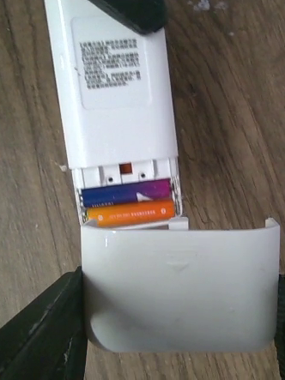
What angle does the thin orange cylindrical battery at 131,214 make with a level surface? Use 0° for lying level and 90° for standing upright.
4°
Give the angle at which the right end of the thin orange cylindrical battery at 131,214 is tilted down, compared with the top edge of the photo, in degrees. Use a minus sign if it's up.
-6
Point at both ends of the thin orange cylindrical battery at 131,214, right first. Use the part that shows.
174,209 and 87,219
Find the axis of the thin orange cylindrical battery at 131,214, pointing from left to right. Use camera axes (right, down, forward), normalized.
x=0.99, y=-0.10, z=0.02
